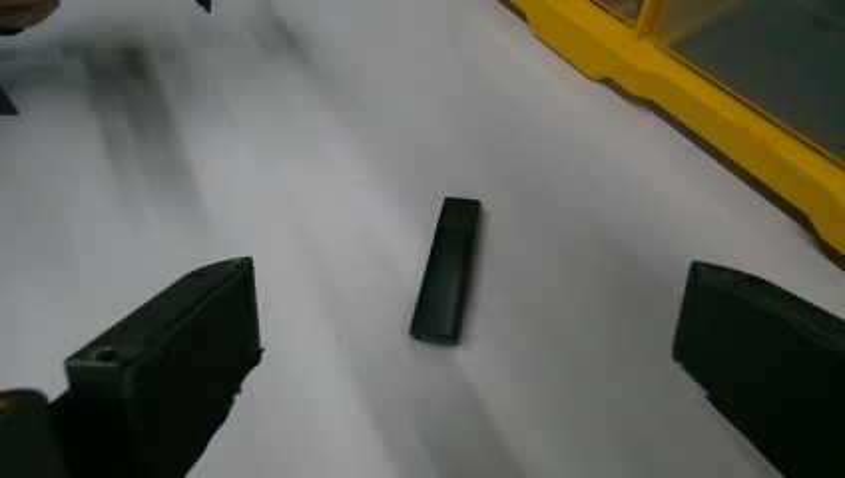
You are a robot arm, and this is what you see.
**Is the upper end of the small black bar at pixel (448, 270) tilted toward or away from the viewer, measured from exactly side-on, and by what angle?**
26 degrees away

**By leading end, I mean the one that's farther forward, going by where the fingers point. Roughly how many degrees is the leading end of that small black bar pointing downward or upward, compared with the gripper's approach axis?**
43 degrees up

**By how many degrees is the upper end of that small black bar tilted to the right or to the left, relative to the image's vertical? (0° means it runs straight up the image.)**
12 degrees right

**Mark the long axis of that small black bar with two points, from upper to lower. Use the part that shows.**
(463, 198) and (432, 343)

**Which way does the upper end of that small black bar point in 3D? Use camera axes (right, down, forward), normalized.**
(0.21, -0.85, 0.48)

